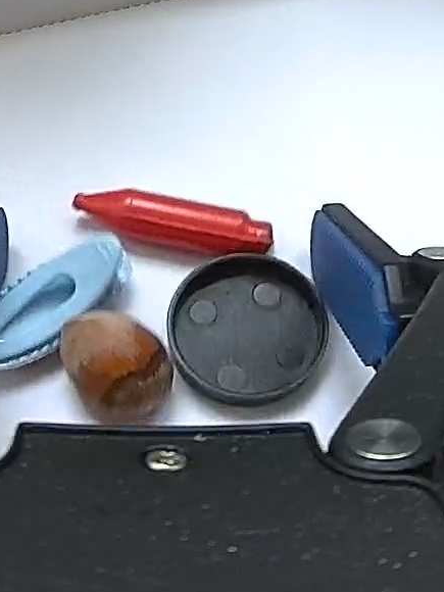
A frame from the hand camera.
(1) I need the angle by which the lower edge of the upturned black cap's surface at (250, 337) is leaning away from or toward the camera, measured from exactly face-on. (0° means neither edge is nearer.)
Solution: 16 degrees toward
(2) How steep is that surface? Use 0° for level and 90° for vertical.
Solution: 6 degrees
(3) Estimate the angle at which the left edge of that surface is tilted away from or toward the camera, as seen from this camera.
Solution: 4 degrees toward
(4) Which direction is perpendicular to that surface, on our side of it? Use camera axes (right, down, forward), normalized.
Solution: [0.03, -0.32, -0.95]
